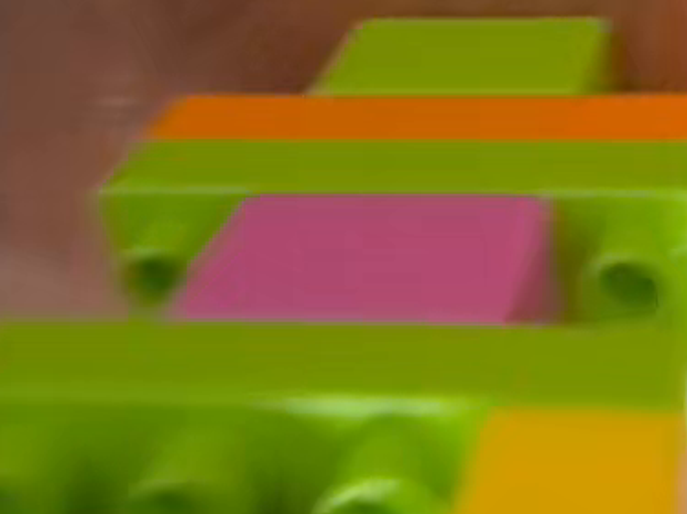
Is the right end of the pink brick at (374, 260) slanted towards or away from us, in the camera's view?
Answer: Towards us.
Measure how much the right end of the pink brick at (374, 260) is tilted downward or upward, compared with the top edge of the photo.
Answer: 0 degrees.
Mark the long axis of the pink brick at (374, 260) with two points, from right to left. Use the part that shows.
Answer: (558, 259) and (174, 260)
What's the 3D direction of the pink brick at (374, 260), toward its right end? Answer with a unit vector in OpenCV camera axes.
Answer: [0.95, 0.01, -0.31]
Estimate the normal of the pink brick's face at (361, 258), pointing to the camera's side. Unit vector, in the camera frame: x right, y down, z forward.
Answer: [-0.16, -0.84, -0.52]
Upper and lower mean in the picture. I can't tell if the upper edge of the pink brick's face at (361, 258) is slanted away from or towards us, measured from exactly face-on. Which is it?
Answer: Away from us.
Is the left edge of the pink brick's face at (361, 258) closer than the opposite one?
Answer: No.
